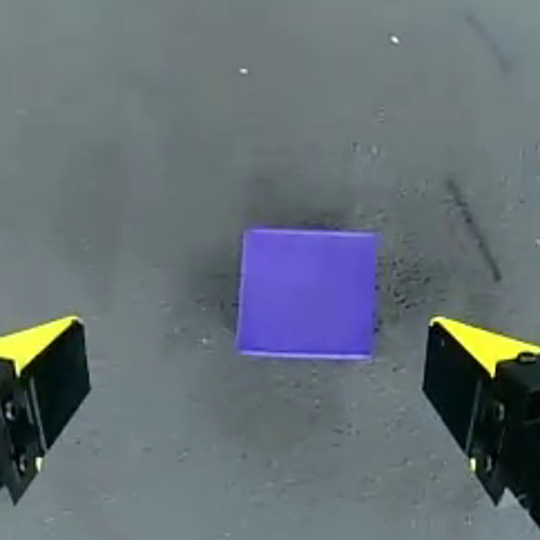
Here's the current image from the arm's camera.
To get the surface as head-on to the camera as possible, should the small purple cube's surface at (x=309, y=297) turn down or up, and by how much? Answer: turn it 4° down
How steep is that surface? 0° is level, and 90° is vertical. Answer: 1°
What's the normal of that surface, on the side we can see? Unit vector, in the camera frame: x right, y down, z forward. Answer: x=-0.04, y=-0.12, z=-0.99
